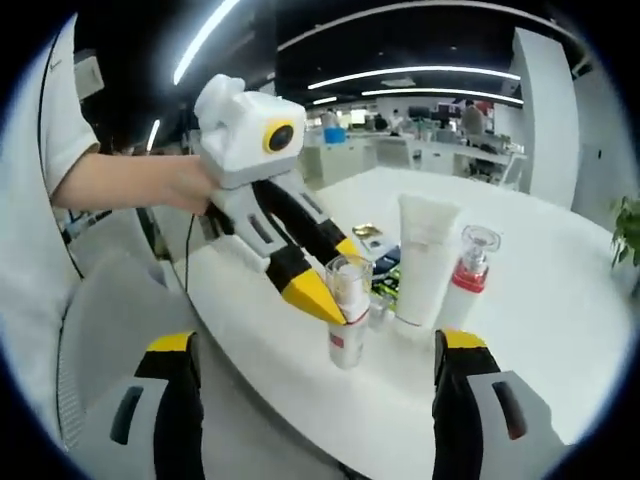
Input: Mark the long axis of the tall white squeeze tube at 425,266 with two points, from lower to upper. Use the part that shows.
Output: 413,336 and 429,195
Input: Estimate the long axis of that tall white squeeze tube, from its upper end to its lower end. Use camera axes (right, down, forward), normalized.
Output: x=0.13, y=0.92, z=0.38
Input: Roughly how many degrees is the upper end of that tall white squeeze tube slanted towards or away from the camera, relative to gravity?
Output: away from the camera by 6°
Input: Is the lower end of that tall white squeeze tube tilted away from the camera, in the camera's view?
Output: yes
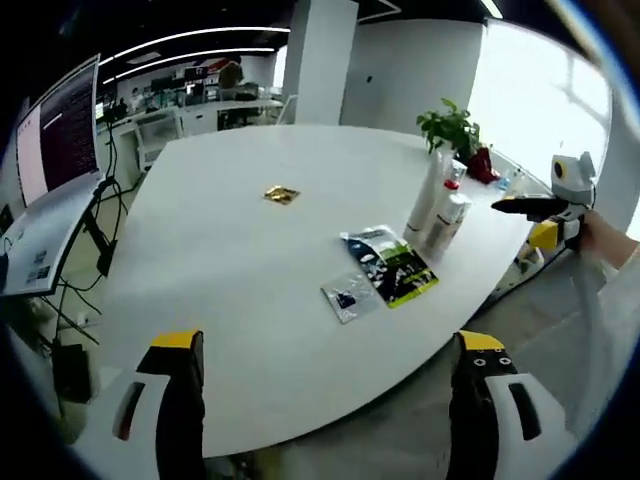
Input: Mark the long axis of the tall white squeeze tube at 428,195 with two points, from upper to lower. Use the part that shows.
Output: 445,148 and 407,241
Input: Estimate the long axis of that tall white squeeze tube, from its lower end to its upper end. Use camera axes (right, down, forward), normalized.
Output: x=0.11, y=-0.75, z=-0.65
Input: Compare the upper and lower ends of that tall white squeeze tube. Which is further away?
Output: the lower end
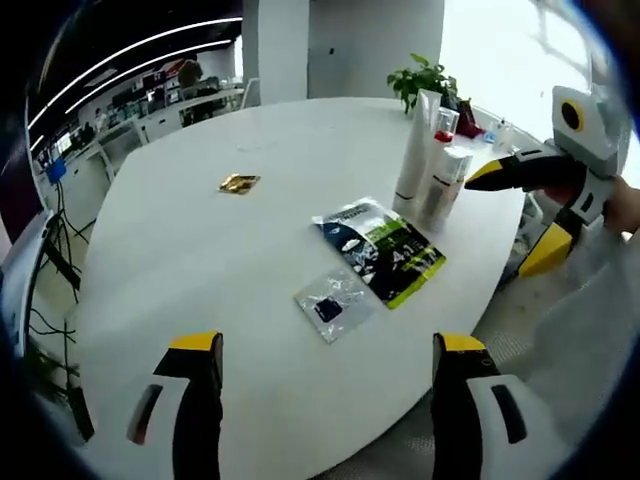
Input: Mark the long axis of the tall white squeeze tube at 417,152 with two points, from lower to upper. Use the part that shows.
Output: 398,213 and 431,90
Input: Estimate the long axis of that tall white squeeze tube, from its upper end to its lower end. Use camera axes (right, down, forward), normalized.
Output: x=-0.03, y=0.70, z=0.71
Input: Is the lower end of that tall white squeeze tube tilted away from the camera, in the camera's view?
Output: yes
